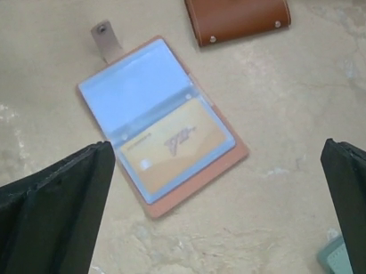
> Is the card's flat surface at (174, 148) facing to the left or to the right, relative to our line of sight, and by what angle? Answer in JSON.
{"direction": "left", "degrees": 7}
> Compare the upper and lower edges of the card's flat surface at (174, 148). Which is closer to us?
The lower edge.
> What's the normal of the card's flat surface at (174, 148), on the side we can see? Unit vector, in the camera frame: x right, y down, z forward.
(-0.09, -0.32, -0.94)
